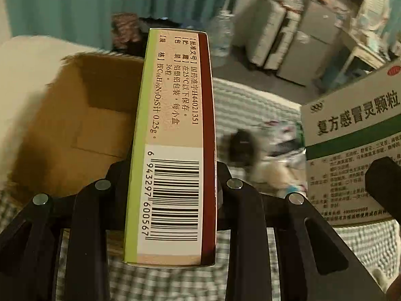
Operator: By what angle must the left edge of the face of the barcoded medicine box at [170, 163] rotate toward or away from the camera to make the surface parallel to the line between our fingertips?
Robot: 0°
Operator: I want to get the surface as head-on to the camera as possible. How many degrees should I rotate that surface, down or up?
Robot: turn it 11° down
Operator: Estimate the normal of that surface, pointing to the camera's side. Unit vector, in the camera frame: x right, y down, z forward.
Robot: (0.17, -0.26, -0.95)
